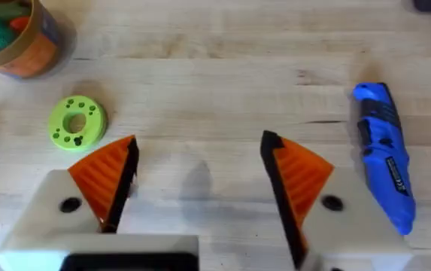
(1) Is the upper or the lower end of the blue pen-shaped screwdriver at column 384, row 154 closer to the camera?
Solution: lower
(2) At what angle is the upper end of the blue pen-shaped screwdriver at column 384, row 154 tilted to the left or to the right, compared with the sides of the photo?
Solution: 12° left
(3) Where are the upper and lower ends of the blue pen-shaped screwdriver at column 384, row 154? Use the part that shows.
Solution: column 368, row 80 and column 402, row 235
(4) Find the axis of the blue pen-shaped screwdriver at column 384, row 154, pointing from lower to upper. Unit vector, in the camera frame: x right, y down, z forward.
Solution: (-0.04, -0.96, 0.26)
